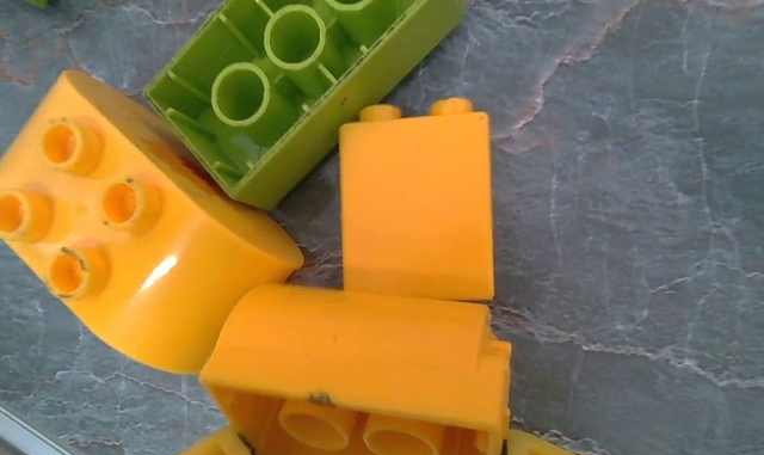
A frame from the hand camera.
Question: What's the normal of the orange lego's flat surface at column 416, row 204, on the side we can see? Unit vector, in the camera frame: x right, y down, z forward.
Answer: x=-0.17, y=-0.10, z=-0.98

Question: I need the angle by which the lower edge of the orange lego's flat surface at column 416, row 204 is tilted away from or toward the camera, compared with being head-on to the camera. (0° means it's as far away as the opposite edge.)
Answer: 9 degrees toward.

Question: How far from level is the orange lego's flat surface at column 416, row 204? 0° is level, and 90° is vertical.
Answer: 1 degree.

